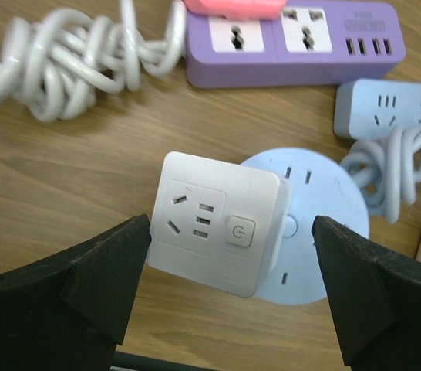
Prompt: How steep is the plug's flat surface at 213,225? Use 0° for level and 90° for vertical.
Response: 28°

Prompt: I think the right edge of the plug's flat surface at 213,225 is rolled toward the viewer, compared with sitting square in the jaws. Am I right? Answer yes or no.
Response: yes

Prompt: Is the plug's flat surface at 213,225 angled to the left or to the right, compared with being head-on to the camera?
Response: to the left

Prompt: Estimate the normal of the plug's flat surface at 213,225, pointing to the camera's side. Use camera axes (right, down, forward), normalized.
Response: (-0.33, -0.08, -0.94)

